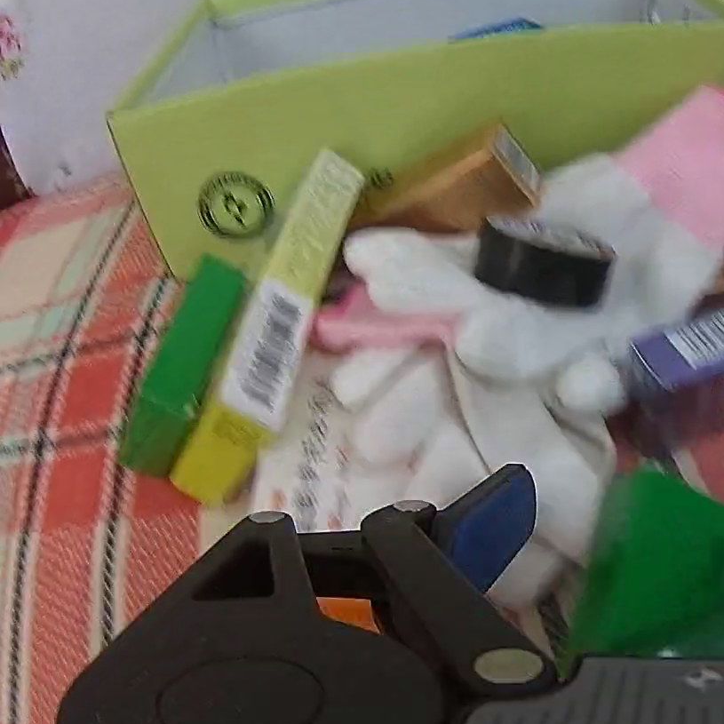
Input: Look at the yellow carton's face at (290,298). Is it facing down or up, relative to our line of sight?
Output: Up
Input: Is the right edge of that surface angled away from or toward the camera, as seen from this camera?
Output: Away from the camera
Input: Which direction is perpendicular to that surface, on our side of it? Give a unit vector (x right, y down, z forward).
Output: (0.42, -0.50, -0.75)
